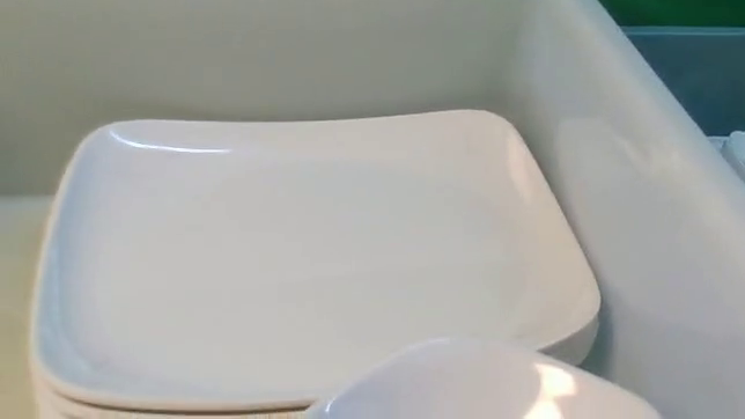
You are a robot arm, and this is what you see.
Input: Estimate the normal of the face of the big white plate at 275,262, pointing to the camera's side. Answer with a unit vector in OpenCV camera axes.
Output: x=0.06, y=-0.83, z=-0.56
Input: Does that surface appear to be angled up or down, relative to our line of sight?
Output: up
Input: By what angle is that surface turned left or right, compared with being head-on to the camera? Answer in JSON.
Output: {"direction": "right", "degrees": 1}
